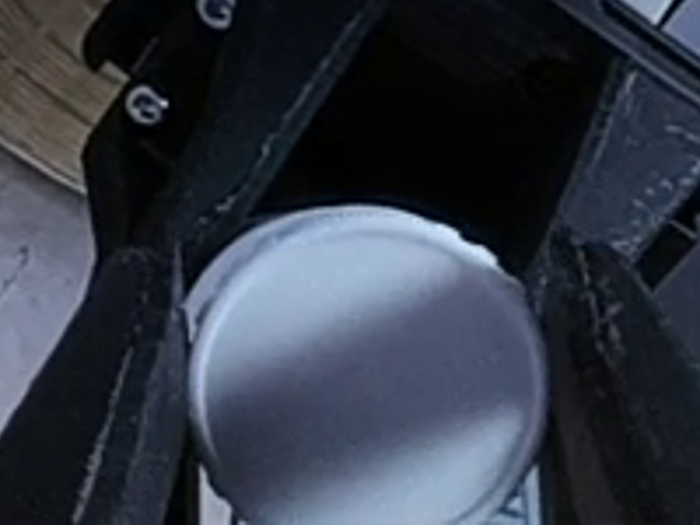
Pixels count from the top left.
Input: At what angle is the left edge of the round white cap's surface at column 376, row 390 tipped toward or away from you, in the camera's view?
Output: 6° toward me
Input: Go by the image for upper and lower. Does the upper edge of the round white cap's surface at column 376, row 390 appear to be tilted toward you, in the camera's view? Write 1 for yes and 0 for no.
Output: 1
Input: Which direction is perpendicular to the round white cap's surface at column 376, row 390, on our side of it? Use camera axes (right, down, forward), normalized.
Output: x=0.09, y=0.15, z=-0.98
